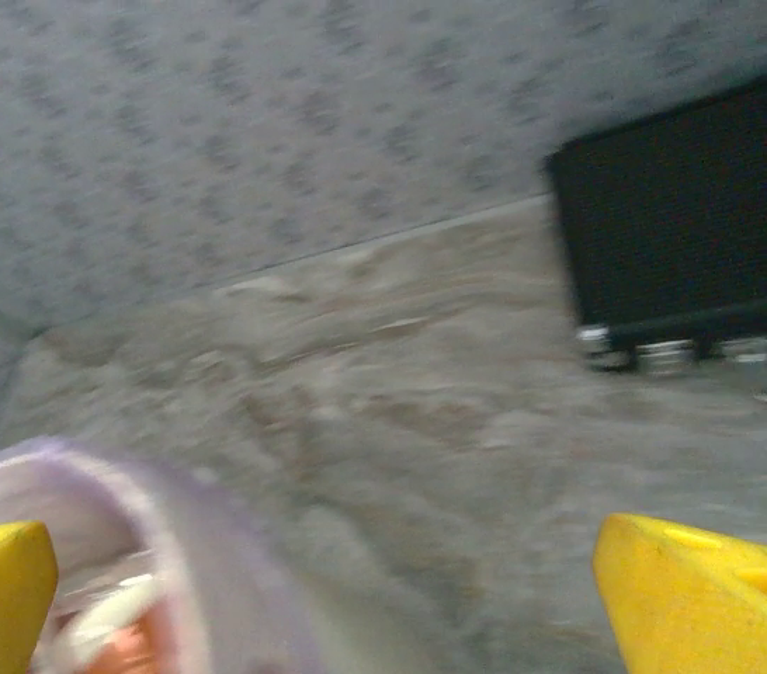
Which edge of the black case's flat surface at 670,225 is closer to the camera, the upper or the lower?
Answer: the lower edge
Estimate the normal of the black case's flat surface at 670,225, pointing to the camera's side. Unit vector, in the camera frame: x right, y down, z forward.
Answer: (-0.39, -0.47, -0.79)
